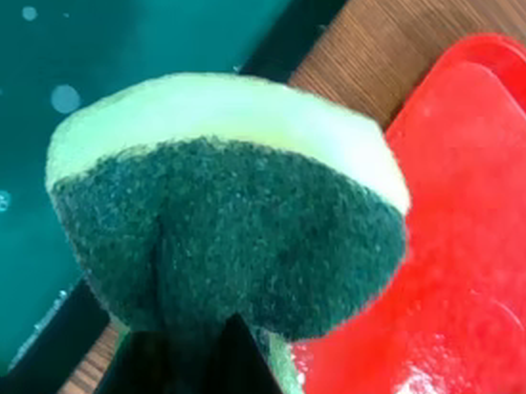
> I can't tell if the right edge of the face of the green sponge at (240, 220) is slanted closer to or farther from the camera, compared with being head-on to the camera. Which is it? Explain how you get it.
Normal (right, down, forward): [0.23, 0.54, -0.81]
Result: farther
